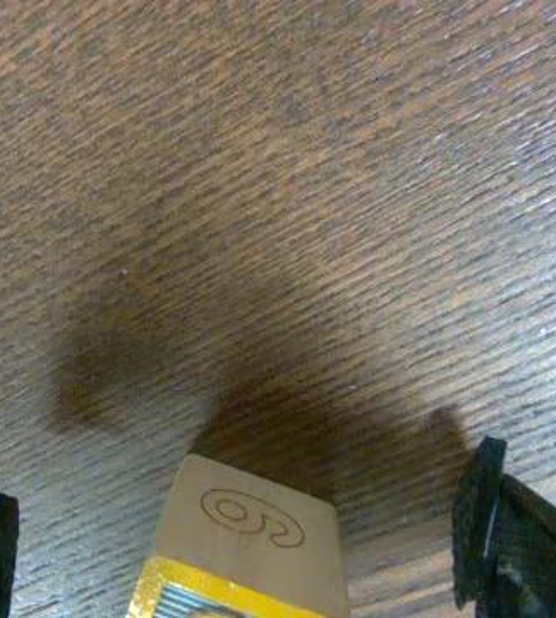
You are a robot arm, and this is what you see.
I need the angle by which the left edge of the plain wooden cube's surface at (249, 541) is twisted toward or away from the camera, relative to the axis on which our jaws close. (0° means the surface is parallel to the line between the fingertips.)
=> toward the camera by 19°
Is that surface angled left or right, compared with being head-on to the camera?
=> right
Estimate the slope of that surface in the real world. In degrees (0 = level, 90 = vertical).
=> 89°
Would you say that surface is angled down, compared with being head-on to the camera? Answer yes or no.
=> no
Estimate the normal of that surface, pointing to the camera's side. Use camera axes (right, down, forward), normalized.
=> (0.35, -0.91, -0.22)
